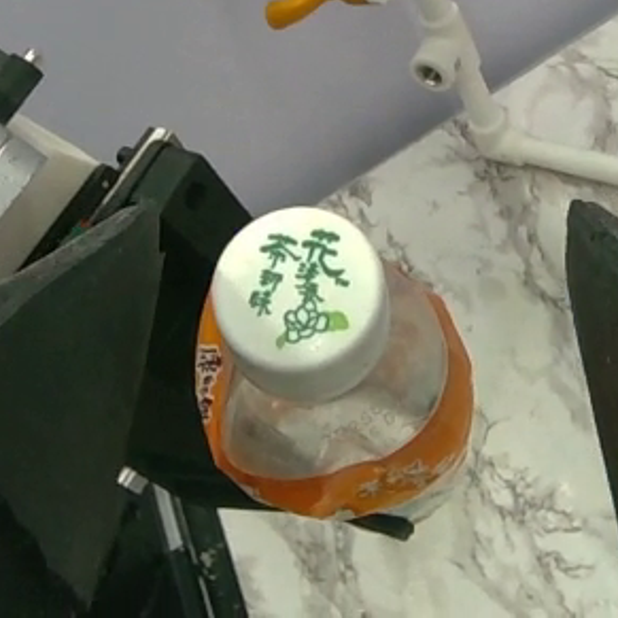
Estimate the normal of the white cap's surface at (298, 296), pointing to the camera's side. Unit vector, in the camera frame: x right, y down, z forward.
(-0.16, -0.23, -0.96)

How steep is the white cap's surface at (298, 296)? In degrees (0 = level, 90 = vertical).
25°

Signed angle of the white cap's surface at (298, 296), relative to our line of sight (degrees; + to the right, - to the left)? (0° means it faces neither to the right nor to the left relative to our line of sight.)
-10

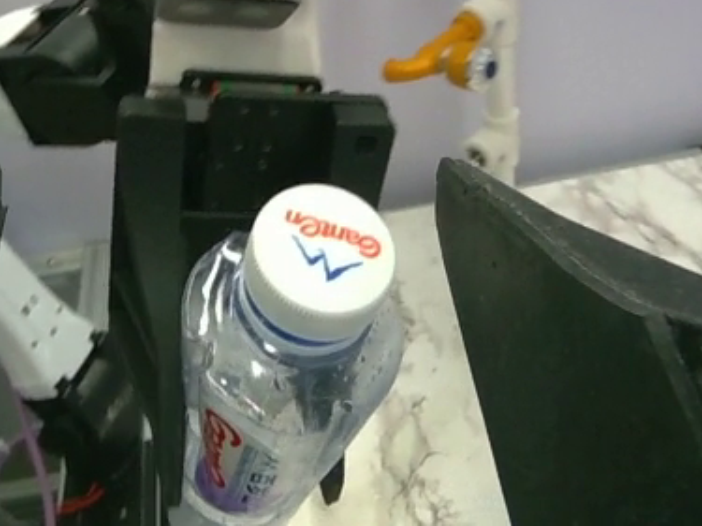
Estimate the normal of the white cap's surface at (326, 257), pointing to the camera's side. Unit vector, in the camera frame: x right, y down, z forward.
(0.21, -0.51, -0.83)

